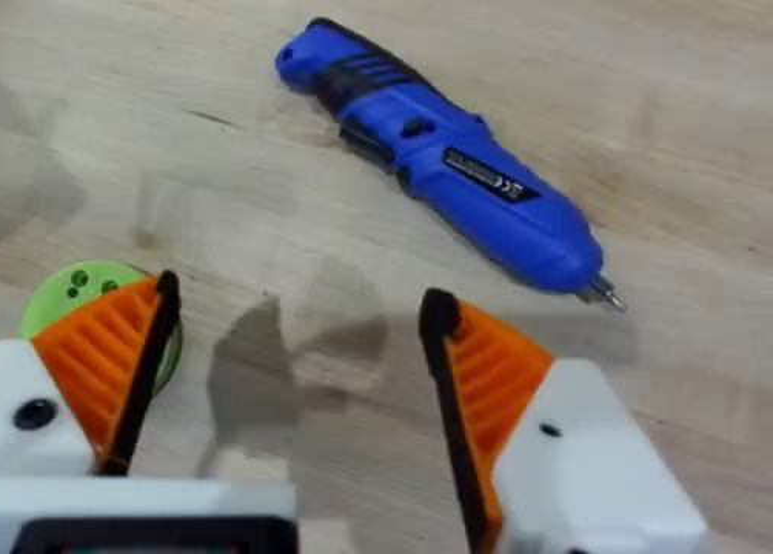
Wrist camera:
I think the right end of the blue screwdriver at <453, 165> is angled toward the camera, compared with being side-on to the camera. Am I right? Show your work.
Ends: right <621, 312>; left <296, 29>
Axis, left to right (right, down, forward): [0.71, 0.70, -0.08]
Result: yes

